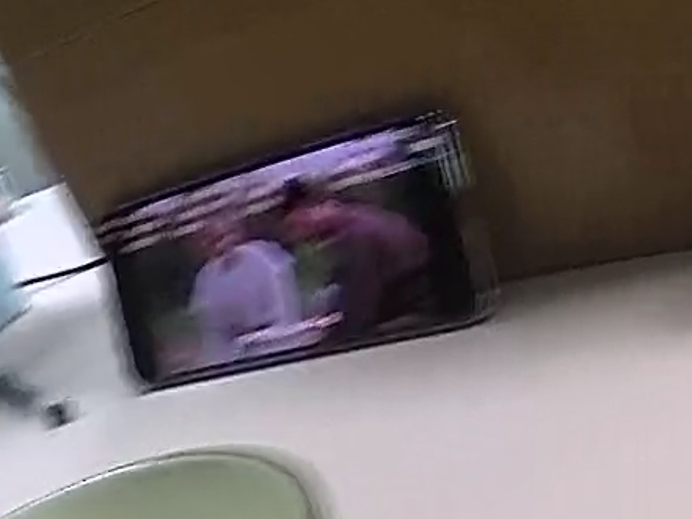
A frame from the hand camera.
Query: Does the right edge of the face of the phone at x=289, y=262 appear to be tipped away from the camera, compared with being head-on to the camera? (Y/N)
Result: N
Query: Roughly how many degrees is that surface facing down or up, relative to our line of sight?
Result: 3 degrees down
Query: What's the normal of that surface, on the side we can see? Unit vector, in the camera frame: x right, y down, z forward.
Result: (-0.46, 0.04, -0.89)
